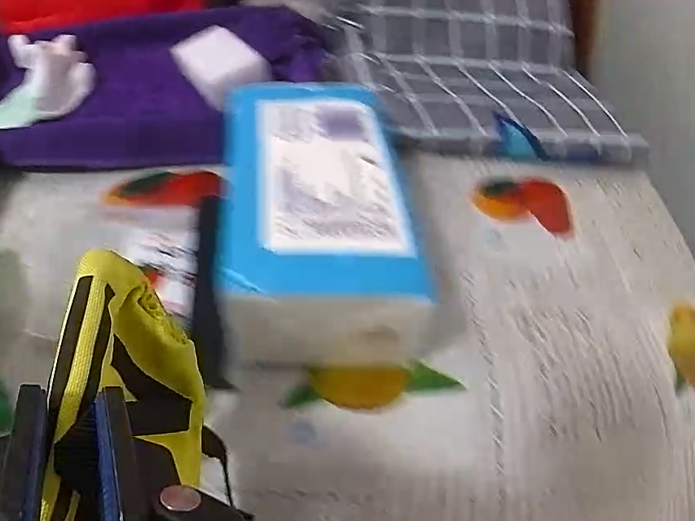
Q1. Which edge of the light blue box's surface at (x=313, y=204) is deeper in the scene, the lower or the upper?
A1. upper

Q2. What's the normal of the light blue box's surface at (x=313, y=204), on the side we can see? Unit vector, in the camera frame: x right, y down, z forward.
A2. (0.12, -0.65, -0.75)

